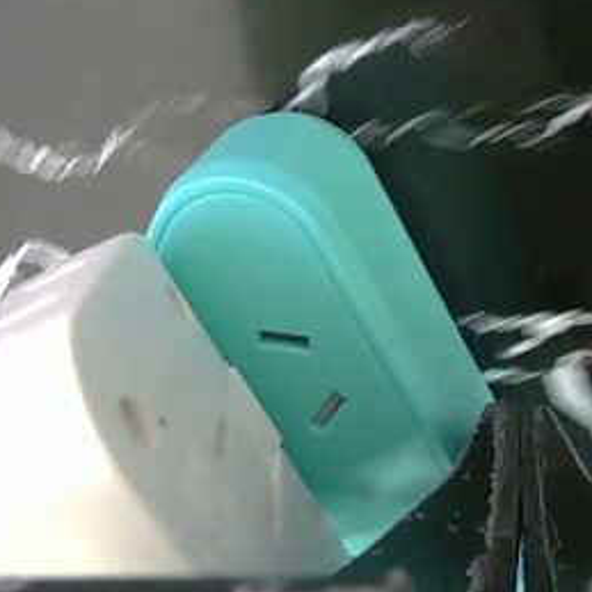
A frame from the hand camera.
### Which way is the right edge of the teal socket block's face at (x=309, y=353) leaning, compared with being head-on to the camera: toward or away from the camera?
toward the camera

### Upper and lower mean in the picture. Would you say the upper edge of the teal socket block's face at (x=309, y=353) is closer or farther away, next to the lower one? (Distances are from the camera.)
closer

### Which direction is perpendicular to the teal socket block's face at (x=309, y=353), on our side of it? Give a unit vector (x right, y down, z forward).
(-0.31, 0.47, -0.83)

